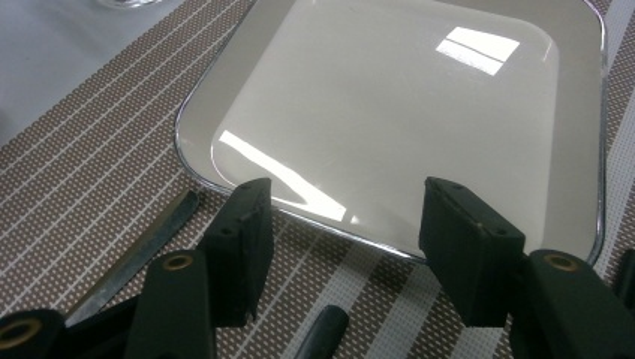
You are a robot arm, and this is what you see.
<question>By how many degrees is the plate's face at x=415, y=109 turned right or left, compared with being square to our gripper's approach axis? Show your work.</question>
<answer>Normal (right, down, forward): x=-0.03, y=-0.43, z=-0.90
Fingers: x=-0.01, y=-0.31, z=0.95
Result: 3° left</answer>
